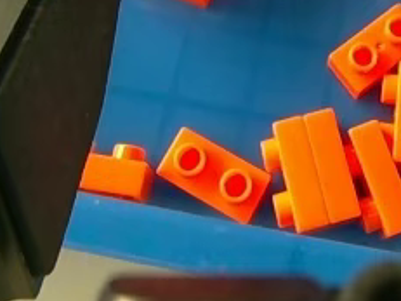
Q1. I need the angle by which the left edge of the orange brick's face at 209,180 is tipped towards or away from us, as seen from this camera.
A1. away by 7 deg

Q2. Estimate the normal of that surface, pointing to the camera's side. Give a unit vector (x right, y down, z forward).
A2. (-0.13, -0.13, -0.98)

